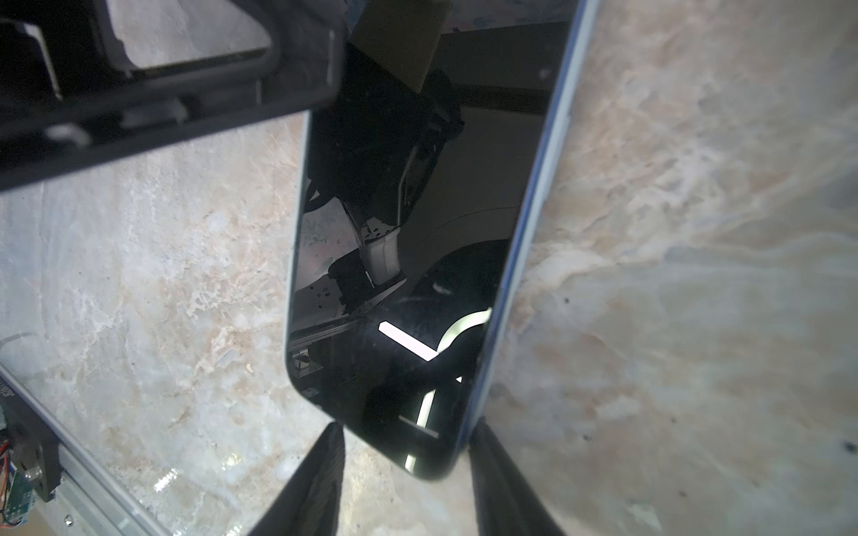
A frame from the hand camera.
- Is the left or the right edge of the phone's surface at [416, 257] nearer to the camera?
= the right edge
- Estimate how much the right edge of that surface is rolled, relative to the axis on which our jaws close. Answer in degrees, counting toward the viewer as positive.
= 25
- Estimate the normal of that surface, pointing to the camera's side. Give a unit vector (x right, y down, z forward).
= [-0.34, 0.15, -0.93]
